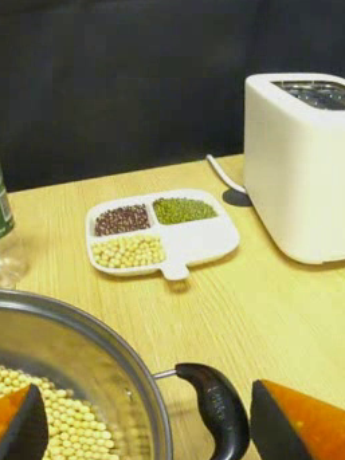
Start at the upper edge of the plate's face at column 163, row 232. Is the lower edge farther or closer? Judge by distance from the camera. closer
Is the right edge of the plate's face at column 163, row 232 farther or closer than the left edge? closer
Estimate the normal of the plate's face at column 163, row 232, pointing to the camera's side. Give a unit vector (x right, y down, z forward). x=-0.11, y=-0.84, z=-0.52
